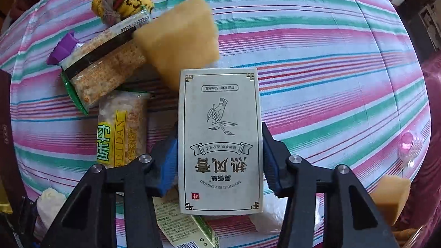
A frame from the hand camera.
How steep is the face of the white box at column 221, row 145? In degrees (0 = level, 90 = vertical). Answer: 5 deg.
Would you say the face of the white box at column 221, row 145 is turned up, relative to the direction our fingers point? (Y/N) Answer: Y
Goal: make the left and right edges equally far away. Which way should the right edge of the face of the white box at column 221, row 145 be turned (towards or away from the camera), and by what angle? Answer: Turn it 1 deg away from the camera.
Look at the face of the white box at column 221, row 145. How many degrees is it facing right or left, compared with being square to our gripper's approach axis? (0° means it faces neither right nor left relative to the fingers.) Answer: 3 deg left.
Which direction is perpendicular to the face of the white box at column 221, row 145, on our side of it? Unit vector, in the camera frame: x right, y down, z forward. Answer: [-0.03, -0.10, -0.99]
